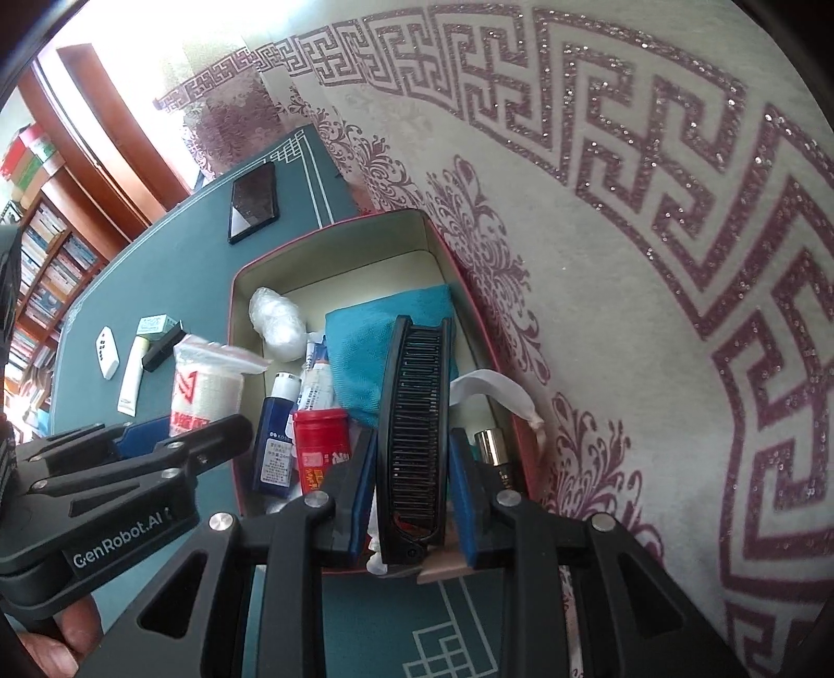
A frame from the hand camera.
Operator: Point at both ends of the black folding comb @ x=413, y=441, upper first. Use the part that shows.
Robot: x=415, y=316 and x=411, y=565
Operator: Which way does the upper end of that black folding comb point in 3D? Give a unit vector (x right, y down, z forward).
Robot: (0.01, -0.89, 0.46)
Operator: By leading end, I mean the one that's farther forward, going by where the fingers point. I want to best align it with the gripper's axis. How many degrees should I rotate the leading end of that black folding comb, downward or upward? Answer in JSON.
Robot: {"turn": "down", "degrees": 51}
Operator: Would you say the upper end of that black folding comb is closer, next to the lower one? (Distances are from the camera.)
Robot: nope
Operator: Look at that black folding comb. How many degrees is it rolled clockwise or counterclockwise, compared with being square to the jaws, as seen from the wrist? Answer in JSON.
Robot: {"direction": "CW", "degrees": 1}
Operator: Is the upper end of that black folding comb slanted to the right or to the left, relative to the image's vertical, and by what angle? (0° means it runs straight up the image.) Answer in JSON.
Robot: {"direction": "right", "degrees": 1}
